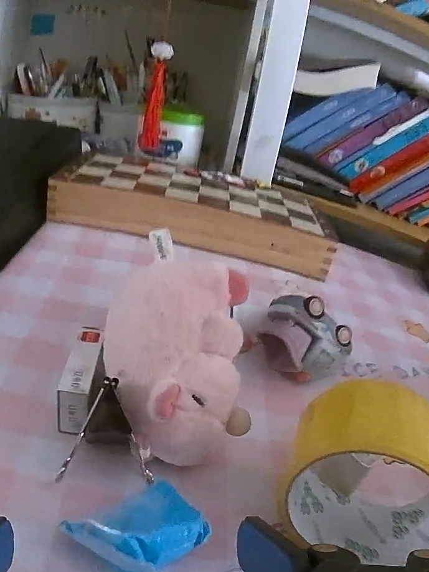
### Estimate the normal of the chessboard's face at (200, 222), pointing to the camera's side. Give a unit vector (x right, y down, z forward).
x=0.00, y=0.35, z=-0.94

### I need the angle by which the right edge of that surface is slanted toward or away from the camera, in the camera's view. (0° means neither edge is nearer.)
Toward the camera by 1 degree

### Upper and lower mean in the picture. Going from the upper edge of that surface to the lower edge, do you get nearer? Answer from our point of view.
No

